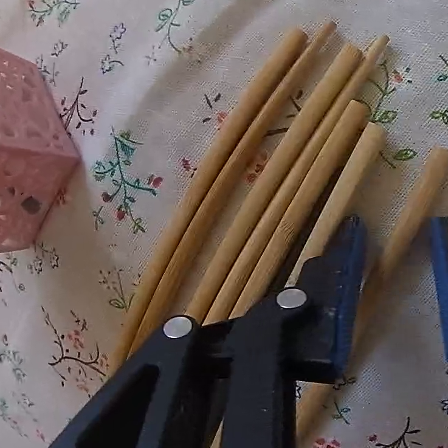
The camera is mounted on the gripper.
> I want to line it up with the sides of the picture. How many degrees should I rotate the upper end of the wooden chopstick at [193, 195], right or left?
turn it left by 29 deg
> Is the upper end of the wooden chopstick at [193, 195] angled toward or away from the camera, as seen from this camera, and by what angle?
toward by 21 deg
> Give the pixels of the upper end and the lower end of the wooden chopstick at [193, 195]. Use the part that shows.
[302, 30] and [113, 371]
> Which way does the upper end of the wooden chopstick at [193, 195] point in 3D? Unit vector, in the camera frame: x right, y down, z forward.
(0.50, -0.82, -0.29)
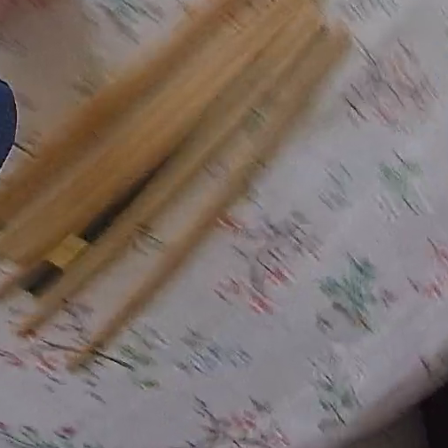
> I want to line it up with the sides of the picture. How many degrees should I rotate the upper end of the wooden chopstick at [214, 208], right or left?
turn it left by 38 deg
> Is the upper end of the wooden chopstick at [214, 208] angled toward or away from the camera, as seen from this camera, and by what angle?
away by 5 deg
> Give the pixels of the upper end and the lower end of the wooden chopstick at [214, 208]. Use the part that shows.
[344, 29] and [72, 372]
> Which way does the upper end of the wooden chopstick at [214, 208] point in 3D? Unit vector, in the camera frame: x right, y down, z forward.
(0.59, -0.80, 0.06)
